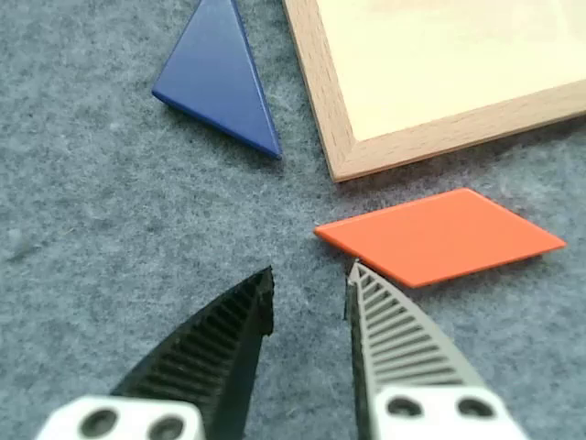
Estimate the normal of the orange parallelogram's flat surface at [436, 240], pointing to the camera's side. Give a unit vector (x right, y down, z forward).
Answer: x=-0.03, y=-0.12, z=-0.99
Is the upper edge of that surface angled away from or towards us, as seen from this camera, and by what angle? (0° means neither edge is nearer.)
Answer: Away by 4°.
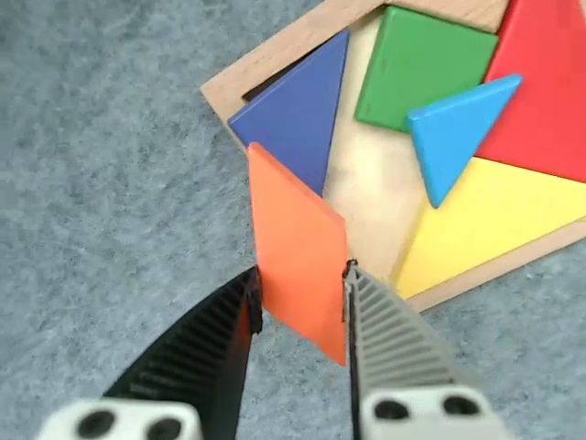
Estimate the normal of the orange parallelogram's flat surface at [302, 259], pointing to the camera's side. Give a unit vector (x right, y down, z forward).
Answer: x=-0.27, y=0.39, z=-0.88
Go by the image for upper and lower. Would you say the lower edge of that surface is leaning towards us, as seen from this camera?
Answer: Nope.
